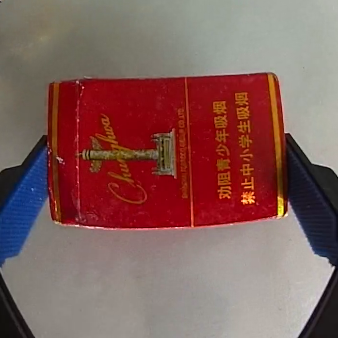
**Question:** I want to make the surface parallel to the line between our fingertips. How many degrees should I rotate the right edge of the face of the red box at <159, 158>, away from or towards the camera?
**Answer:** turn it away from the camera by 2°

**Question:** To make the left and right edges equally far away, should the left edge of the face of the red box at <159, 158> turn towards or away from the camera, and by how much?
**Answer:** turn it towards the camera by 4°

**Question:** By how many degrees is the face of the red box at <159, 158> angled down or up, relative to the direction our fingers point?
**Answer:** up by 33°

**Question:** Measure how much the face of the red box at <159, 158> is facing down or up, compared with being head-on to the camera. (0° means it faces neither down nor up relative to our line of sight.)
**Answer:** 0°

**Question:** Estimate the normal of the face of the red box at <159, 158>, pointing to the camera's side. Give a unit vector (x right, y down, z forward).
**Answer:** [-0.03, 0.04, -1.00]

